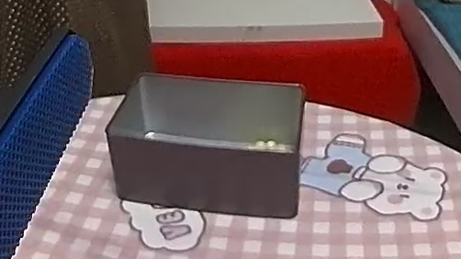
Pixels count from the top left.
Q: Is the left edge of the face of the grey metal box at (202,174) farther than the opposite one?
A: Yes.
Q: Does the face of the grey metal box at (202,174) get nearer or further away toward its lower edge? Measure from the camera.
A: Further away.
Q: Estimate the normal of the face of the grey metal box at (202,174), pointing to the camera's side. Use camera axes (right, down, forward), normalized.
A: (-0.17, 0.58, -0.80)
